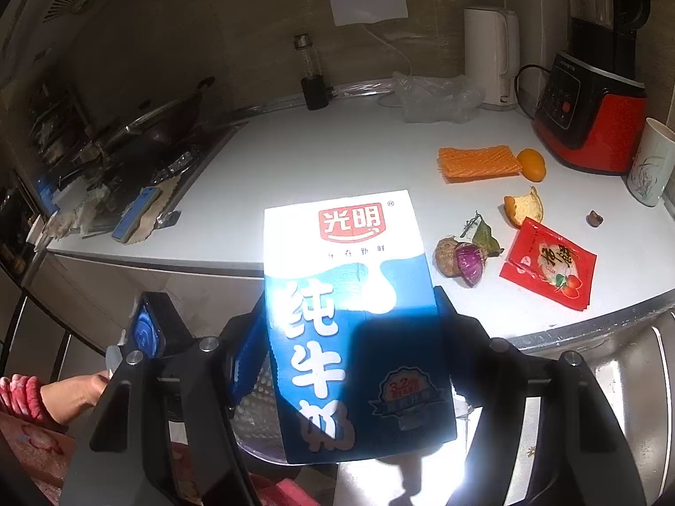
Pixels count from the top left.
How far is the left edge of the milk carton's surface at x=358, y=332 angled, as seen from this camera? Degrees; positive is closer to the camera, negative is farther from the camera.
-1
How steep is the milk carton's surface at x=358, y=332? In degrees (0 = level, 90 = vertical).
19°.
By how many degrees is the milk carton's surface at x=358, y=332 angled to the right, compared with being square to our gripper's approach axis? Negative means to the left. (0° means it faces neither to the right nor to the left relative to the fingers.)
-2
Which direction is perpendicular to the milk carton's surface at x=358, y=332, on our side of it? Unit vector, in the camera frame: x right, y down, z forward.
(-0.08, -0.37, -0.93)
